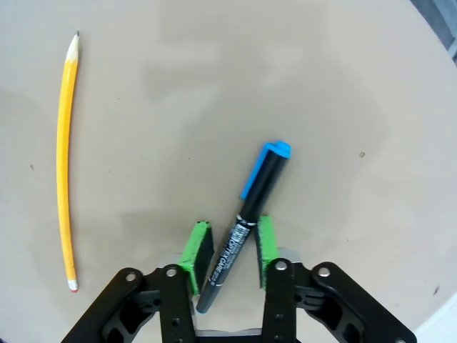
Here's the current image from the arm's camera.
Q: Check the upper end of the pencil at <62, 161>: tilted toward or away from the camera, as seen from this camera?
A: Toward
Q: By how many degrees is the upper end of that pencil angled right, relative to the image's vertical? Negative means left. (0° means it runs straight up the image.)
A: 1
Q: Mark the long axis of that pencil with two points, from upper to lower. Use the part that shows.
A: <78, 31> and <73, 291>
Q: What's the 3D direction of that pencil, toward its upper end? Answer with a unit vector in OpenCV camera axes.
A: x=0.28, y=-0.89, z=-0.37
